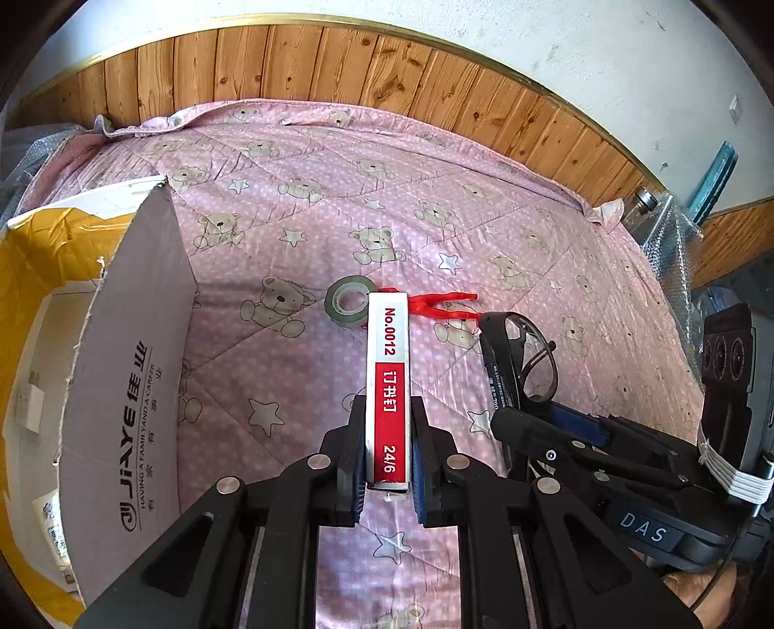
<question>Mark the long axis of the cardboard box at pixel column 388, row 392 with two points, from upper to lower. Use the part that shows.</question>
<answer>column 388, row 292 and column 387, row 491</answer>
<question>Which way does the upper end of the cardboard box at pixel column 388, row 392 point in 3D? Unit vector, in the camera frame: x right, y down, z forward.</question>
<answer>(0.01, -0.91, 0.41)</answer>
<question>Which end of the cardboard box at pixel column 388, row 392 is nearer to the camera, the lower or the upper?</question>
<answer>the lower end</answer>
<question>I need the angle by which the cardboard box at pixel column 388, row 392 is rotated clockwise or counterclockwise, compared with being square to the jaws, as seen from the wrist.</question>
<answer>0°</answer>
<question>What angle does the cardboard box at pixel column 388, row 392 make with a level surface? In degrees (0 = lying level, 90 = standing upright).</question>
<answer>10°</answer>
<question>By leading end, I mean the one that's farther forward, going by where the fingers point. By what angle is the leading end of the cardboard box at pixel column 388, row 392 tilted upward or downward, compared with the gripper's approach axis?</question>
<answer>53° upward</answer>
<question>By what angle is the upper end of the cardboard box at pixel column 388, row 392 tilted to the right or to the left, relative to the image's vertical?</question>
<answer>0°</answer>
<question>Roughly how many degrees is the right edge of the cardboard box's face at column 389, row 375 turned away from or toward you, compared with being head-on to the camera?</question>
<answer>2° away from me</answer>
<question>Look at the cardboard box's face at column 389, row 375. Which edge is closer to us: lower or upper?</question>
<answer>the lower edge</answer>
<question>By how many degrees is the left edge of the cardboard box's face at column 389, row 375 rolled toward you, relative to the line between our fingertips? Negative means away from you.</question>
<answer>0</answer>
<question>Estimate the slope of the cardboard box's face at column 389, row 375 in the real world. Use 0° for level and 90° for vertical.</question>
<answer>16°</answer>
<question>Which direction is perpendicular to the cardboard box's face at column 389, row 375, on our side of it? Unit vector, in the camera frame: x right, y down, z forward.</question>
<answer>(0.02, -0.42, -0.91)</answer>
